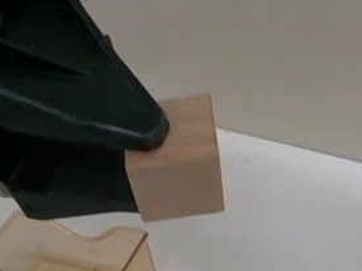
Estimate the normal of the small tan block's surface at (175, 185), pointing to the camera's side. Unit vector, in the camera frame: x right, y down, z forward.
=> (0.05, 0.58, -0.81)
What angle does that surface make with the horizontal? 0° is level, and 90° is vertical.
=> 86°
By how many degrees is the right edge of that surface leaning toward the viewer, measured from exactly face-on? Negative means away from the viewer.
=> -3
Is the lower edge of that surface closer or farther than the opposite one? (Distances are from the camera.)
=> farther
